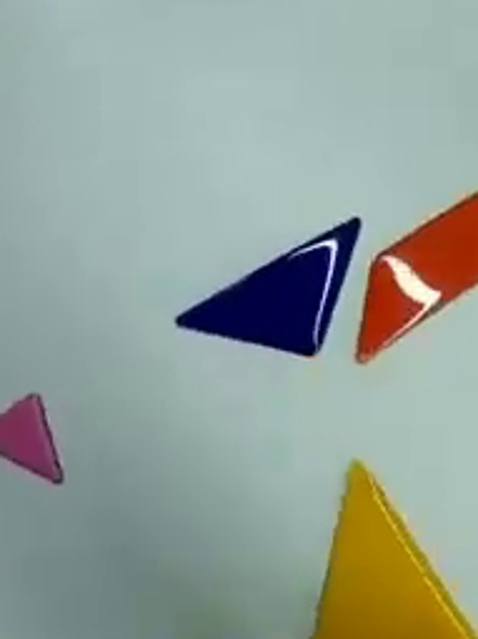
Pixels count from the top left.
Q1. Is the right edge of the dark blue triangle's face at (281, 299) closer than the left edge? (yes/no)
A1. yes

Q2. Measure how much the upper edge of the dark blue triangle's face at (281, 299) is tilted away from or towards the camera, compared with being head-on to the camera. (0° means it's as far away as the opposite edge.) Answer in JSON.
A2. {"direction": "away", "degrees": 24}

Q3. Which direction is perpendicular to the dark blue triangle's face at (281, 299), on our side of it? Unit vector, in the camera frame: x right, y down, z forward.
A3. x=-0.27, y=-0.36, z=-0.90

